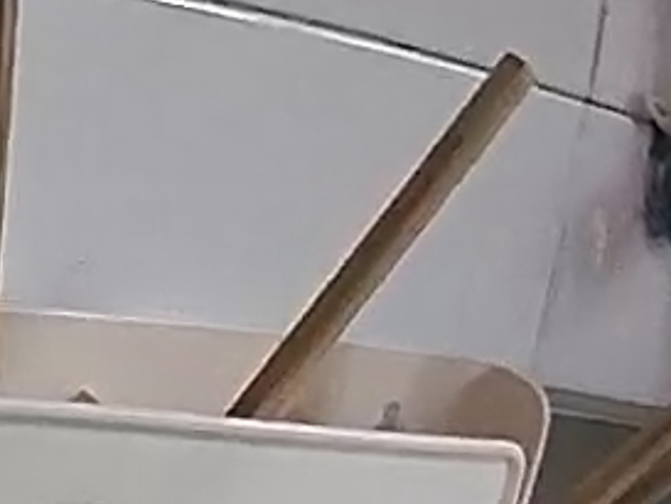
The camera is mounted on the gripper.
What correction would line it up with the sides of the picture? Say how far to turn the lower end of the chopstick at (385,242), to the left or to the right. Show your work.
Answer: Ends: lower (239,423); upper (525,60)
Result: Turn it 38 degrees right
